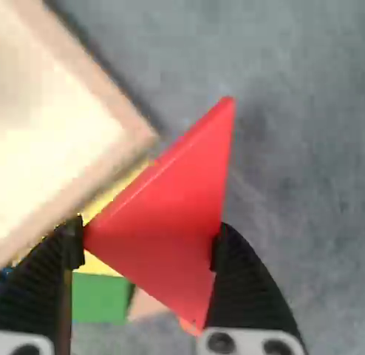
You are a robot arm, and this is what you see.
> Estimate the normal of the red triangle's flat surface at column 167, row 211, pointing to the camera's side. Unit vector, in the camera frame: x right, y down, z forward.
[0.29, 0.37, -0.88]
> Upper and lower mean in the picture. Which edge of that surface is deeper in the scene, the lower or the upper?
lower
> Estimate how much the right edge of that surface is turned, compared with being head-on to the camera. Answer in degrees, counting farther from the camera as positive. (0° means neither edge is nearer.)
16
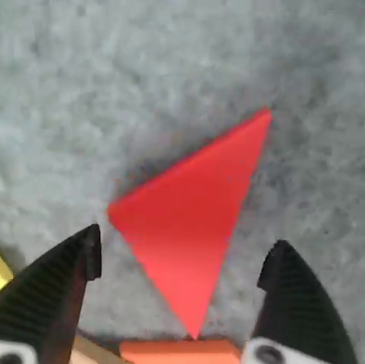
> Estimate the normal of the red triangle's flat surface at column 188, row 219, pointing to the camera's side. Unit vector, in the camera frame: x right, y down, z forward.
[0.16, 0.27, -0.95]
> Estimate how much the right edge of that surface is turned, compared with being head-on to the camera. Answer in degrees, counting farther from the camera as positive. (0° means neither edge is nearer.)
11
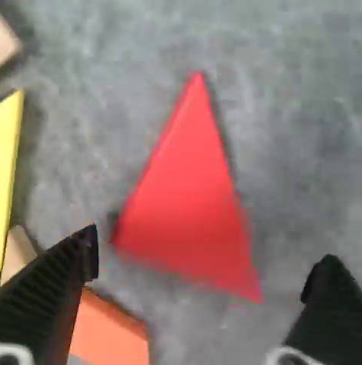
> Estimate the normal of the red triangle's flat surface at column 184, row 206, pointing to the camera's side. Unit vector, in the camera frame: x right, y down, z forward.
[0.21, 0.36, -0.91]
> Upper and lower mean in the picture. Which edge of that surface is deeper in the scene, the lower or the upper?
lower
